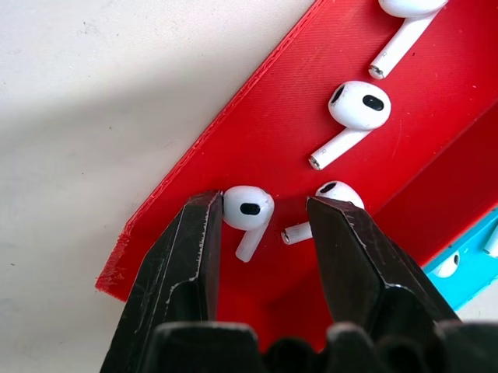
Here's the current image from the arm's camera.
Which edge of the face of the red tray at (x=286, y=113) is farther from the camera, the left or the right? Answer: The right edge
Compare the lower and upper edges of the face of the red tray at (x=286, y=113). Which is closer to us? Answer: The upper edge
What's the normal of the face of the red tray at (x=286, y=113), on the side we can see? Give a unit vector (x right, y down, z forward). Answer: [0.14, 0.36, -0.92]
